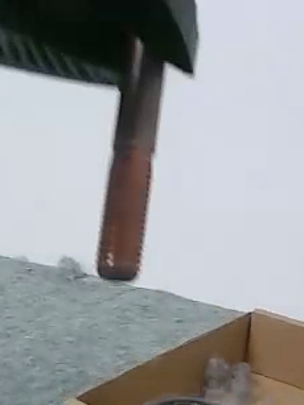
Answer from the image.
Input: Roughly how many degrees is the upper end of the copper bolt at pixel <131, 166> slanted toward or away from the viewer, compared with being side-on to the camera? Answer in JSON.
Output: {"direction": "away", "degrees": 7}
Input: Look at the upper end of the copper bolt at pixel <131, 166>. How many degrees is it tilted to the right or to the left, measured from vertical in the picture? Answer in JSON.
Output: {"direction": "right", "degrees": 7}
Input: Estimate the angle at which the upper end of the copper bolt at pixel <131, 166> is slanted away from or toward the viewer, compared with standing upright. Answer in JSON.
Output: {"direction": "away", "degrees": 14}
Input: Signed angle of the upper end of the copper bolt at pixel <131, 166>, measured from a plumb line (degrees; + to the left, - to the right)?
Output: -7
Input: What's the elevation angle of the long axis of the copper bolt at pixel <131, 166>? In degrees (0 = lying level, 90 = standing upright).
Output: 74°
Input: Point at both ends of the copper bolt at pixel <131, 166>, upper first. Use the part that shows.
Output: <145, 40> and <117, 280>
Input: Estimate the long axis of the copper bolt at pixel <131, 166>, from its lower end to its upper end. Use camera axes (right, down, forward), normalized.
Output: [0.13, -0.99, 0.07]
